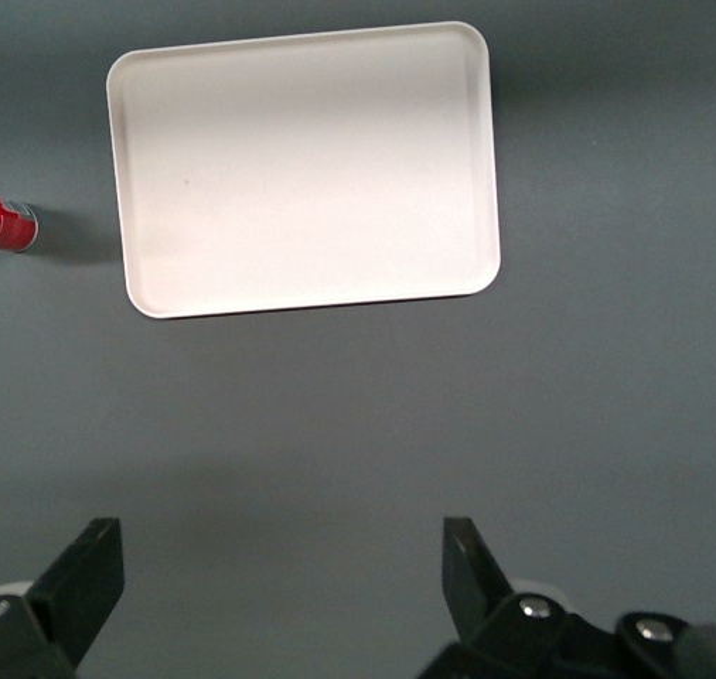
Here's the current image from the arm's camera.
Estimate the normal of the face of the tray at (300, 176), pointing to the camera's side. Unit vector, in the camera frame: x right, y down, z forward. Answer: [0.05, 0.07, -1.00]
